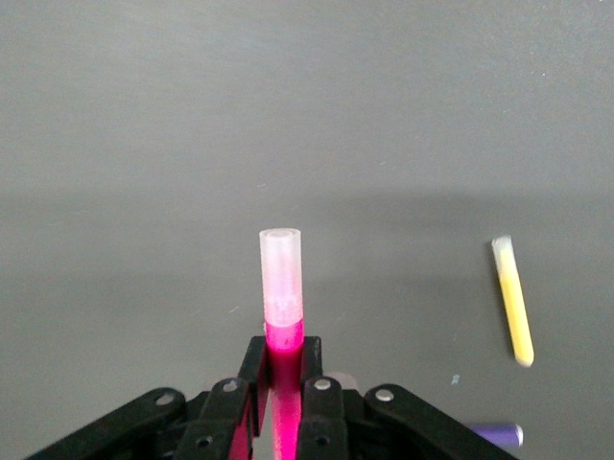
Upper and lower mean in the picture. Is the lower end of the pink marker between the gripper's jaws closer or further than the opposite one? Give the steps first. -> Ends: lower column 287, row 459; upper column 279, row 228
Axis, upper to lower (right, down, forward): (0.02, 0.98, 0.18)
Result: Further
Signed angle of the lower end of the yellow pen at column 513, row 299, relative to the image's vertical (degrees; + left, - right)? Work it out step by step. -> Ends: lower column 527, row 366; upper column 500, row 236
Result: -12
